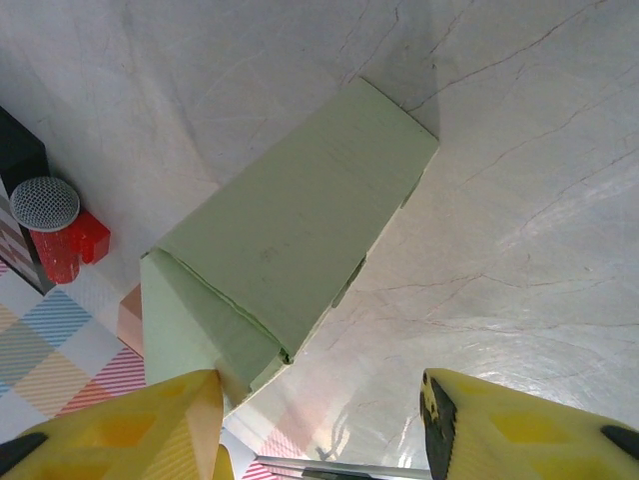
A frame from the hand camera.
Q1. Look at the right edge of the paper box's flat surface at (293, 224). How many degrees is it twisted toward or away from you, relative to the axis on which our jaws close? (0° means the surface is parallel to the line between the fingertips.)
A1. Away by 18°

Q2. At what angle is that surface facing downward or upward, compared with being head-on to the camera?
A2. Up by 32°

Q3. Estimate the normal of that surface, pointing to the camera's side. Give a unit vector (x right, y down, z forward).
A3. x=0.31, y=-0.48, z=-0.82

